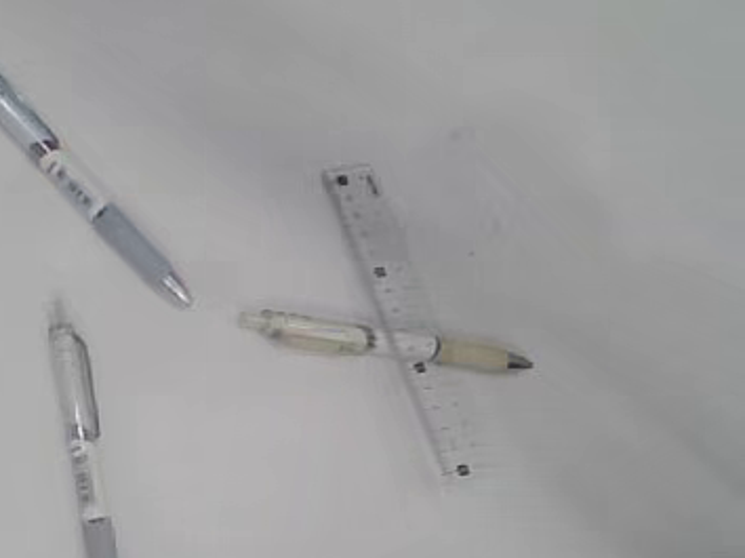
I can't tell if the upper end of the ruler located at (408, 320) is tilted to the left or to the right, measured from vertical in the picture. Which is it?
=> to the left
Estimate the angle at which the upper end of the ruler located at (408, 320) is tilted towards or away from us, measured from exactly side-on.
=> 12 degrees away from us
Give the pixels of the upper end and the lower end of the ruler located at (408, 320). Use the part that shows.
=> (347, 161) and (468, 478)
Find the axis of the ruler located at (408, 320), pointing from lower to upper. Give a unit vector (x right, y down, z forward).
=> x=-0.35, y=-0.90, z=0.25
